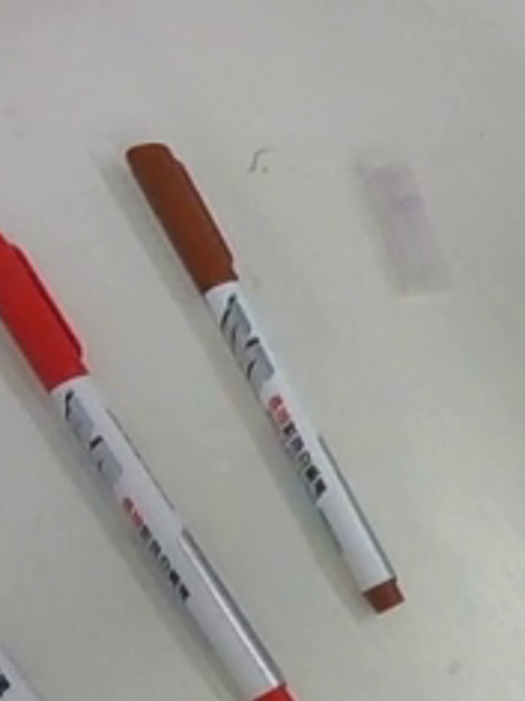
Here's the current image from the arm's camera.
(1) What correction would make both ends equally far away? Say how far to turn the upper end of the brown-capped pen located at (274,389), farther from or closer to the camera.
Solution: Turn it 11 degrees closer to the camera.
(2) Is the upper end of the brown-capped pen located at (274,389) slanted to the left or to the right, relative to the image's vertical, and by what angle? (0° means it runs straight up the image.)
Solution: 28 degrees to the left.
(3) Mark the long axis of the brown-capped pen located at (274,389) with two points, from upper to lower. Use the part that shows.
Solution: (143,143) and (392,608)
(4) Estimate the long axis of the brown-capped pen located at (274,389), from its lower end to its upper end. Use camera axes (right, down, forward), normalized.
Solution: [-0.43, -0.88, 0.22]
